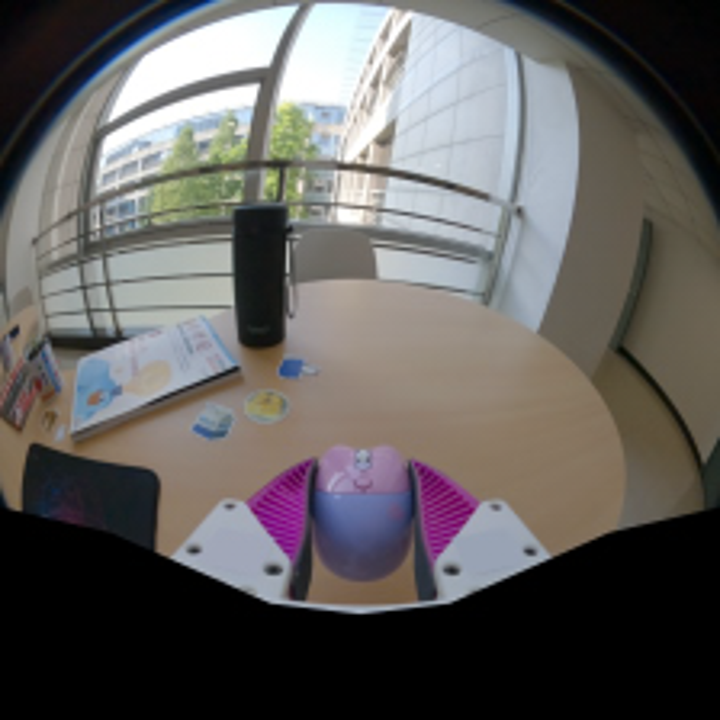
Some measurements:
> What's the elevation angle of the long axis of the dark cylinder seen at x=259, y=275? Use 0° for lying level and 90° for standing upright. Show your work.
Ends: upper x=260, y=204; lower x=262, y=346
Axis, lower to upper (right, down, forward): x=0.11, y=-0.85, z=-0.52
Up: x=0.13, y=-0.83, z=-0.54
Result: 88°
